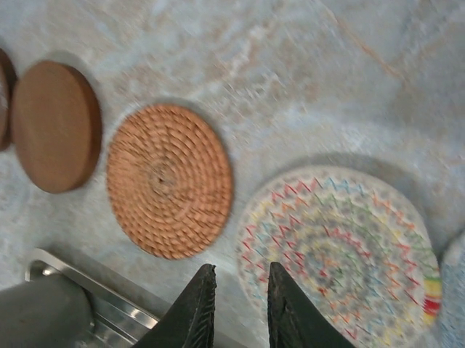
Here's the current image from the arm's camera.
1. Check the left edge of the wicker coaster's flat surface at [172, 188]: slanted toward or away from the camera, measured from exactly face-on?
away
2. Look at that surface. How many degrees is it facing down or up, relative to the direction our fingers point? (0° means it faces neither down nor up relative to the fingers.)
19 deg up
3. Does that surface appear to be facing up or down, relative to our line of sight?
down
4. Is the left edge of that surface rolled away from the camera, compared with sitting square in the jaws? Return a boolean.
true
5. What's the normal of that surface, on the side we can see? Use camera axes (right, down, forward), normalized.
(-0.44, 0.11, -0.89)
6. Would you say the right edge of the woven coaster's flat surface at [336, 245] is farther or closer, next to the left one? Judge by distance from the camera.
closer
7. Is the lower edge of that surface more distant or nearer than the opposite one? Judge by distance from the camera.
more distant
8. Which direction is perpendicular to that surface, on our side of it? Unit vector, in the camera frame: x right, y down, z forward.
(-0.46, 0.11, -0.88)
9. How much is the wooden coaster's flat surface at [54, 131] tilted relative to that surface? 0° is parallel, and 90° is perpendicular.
1 deg
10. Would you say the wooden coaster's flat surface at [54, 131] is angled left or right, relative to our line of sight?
left
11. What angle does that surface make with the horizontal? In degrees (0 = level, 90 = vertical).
0 deg
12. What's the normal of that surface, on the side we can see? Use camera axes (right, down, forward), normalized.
(-0.44, 0.11, -0.89)
